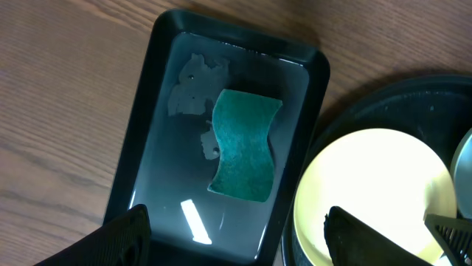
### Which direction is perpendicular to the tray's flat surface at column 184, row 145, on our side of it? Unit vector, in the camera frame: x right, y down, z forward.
(-0.01, 0.04, -1.00)

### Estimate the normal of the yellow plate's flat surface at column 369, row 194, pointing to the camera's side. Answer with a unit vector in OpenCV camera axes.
(0.00, 0.07, -1.00)

